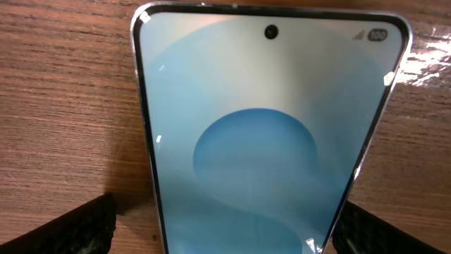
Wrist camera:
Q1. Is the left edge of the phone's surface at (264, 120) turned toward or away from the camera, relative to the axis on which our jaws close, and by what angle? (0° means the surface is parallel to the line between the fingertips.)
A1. 0°.

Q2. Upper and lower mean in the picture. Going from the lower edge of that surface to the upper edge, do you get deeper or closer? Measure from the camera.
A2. Closer.

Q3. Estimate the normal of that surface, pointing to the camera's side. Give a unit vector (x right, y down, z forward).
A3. x=0.00, y=0.44, z=-0.90

